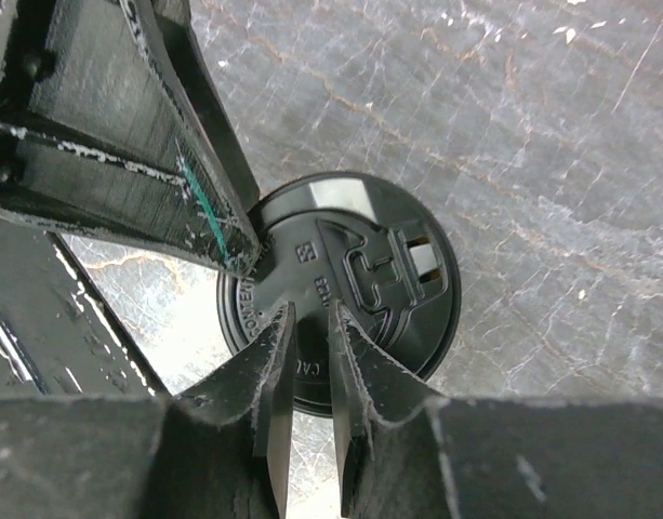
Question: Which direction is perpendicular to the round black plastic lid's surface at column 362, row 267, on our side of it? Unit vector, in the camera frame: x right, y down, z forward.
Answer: [-0.13, -0.17, -0.98]

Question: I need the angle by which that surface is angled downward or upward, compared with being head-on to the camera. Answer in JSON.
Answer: {"direction": "up", "degrees": 9}

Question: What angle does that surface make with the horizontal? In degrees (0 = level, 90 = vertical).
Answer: 1 degree

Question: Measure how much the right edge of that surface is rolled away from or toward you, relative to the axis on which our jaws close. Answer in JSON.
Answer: {"direction": "toward", "degrees": 9}

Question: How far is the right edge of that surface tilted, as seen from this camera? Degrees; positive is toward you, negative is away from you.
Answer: 4

